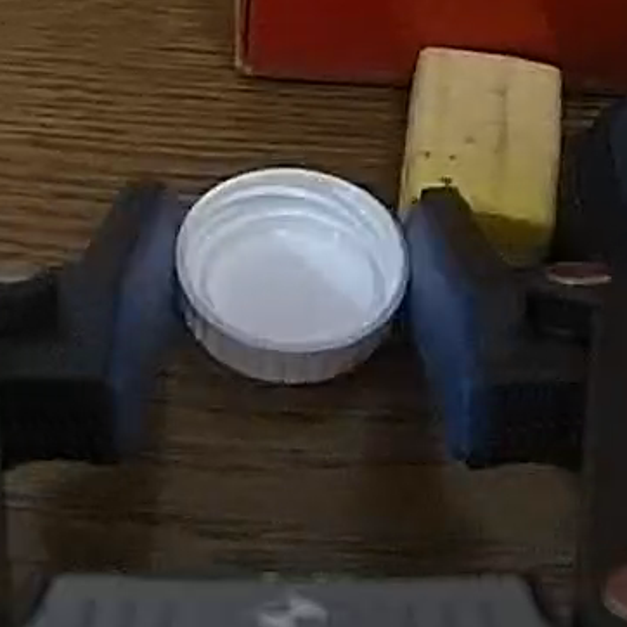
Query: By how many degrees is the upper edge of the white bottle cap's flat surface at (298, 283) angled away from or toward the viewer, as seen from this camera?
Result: away from the viewer by 29°
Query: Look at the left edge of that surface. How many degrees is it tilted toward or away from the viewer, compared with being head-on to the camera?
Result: toward the viewer by 5°
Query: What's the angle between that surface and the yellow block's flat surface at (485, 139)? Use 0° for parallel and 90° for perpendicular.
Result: 12°
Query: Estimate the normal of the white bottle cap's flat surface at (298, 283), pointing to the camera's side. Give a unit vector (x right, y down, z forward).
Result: [0.08, -0.46, -0.88]
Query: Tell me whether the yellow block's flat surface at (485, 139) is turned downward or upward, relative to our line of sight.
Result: upward
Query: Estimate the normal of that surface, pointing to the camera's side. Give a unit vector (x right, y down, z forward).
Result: [0.00, -0.63, -0.78]
